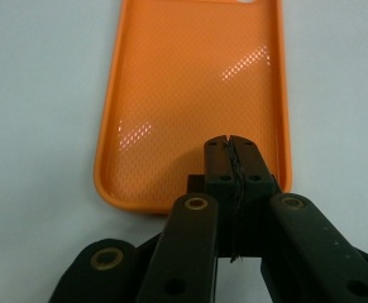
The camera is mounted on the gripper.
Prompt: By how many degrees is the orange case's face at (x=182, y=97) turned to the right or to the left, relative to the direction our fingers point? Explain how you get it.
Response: Normal (right, down, forward): [-0.02, -0.31, -0.95]
Fingers: [0.06, -0.30, 0.95]
Result: 3° right

